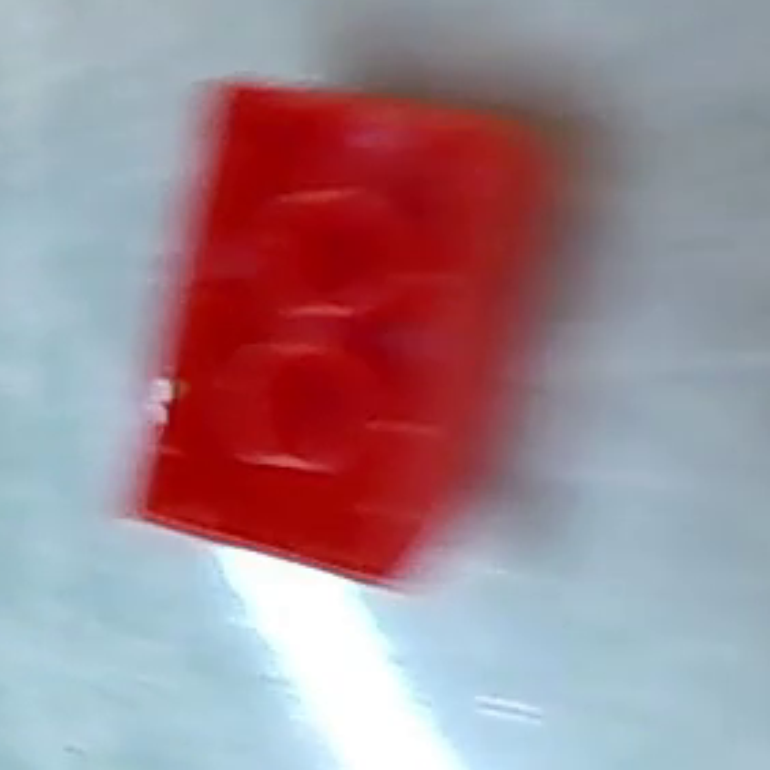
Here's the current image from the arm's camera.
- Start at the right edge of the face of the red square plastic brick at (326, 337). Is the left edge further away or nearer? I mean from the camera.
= further away
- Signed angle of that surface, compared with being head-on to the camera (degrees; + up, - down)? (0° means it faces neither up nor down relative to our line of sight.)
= 7
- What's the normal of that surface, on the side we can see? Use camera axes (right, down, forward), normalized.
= x=-0.33, y=-0.08, z=-0.94
